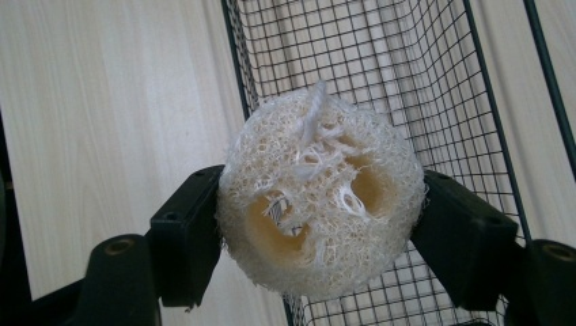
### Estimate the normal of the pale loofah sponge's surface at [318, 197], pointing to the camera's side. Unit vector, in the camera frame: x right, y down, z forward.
[0.00, 0.15, -0.99]

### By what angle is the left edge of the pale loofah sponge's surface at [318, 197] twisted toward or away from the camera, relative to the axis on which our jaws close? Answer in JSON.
{"direction": "away", "degrees": 1}

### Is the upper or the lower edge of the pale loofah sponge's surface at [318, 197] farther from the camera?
the lower edge

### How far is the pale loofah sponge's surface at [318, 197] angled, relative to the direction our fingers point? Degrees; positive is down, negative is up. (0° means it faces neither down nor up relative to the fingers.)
-9

